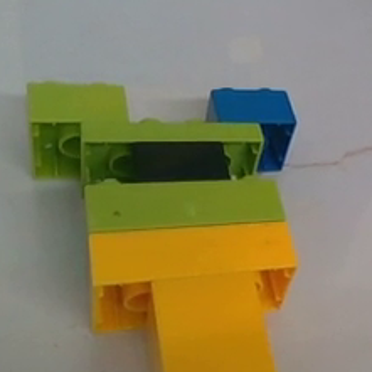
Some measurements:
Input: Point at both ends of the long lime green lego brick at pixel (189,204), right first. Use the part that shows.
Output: (284,198) and (85,209)
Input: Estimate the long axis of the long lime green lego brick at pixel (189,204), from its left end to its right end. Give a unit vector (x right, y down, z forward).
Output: x=0.99, y=-0.05, z=0.15
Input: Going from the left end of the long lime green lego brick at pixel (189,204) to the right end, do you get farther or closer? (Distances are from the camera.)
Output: farther
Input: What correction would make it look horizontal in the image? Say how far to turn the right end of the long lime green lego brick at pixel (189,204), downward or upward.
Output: turn it 3 degrees downward
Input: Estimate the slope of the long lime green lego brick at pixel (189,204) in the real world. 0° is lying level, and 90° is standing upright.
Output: 1 degree
